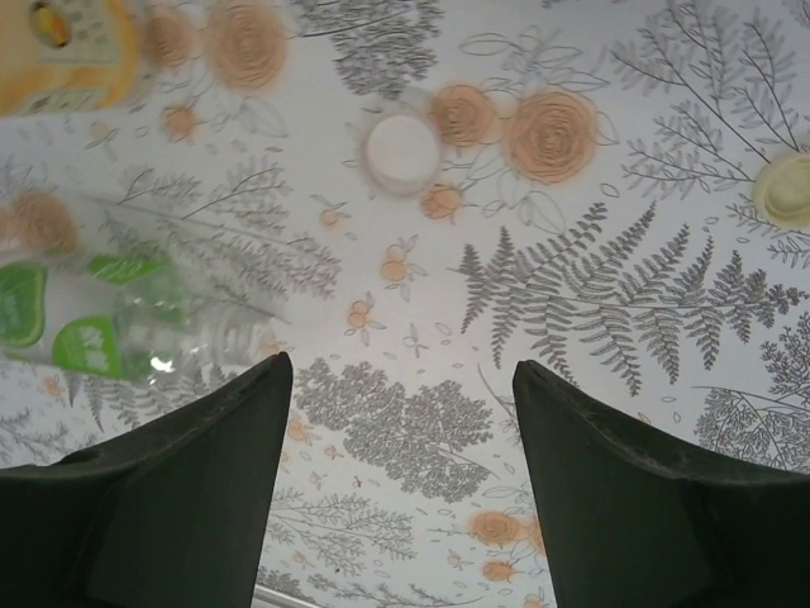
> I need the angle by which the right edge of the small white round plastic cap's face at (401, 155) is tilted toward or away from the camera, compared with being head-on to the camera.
Toward the camera by 12°
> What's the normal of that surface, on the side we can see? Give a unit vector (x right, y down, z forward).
(-0.20, 0.40, -0.89)
